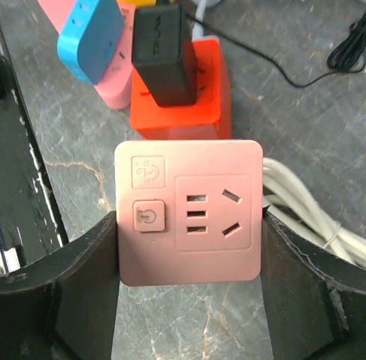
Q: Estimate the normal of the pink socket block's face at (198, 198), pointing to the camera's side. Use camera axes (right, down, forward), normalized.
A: [0.07, 0.09, -0.99]
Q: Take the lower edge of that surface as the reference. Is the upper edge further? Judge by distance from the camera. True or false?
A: false
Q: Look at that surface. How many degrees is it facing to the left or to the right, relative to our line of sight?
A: 7° to the right
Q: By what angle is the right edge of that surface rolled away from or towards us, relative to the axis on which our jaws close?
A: 6° away from us
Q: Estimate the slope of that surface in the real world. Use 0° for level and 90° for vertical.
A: 25°
